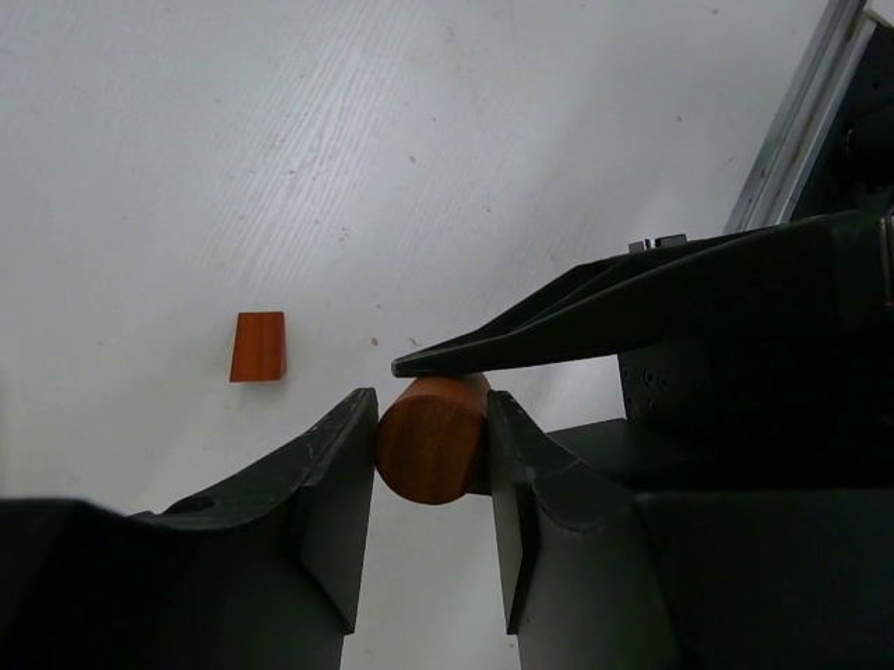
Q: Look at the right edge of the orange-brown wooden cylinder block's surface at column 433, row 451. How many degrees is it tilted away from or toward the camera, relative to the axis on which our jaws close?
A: 5° toward the camera.
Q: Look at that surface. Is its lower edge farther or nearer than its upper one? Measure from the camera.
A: Farther.
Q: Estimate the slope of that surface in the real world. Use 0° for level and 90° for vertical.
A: 17°.
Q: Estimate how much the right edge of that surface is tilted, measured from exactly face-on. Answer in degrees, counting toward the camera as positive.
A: 8
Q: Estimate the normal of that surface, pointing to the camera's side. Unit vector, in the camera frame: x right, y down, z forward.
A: (-0.11, 0.08, -0.99)
